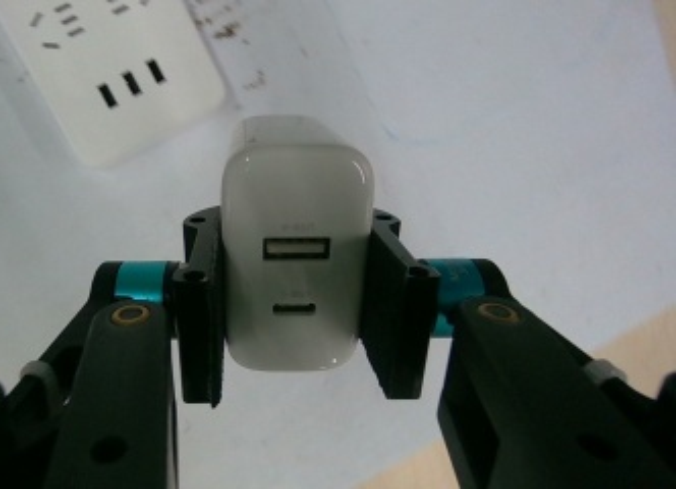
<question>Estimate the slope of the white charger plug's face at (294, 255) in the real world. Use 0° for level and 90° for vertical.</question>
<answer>12°</answer>
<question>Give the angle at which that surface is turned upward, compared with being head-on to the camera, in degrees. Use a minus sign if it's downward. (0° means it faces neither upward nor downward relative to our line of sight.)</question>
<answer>-19</answer>
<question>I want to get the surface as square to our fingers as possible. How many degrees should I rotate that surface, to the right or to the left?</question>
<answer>0°</answer>
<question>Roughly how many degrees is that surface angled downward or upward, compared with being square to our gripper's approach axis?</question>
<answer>1° up</answer>
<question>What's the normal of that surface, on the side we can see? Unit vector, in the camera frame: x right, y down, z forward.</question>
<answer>(0.20, 0.30, -0.93)</answer>
